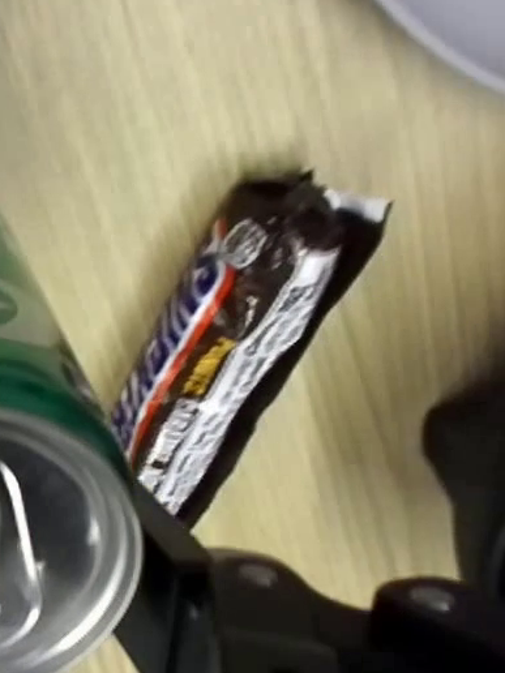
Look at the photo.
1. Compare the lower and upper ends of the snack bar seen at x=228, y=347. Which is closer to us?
Upper
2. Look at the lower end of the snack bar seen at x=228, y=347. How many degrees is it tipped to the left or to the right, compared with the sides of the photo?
29° left
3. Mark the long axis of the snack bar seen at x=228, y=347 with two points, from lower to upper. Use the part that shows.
x=142, y=503 and x=322, y=176
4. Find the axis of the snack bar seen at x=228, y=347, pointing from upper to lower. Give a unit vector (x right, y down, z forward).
[-0.41, 0.86, 0.31]
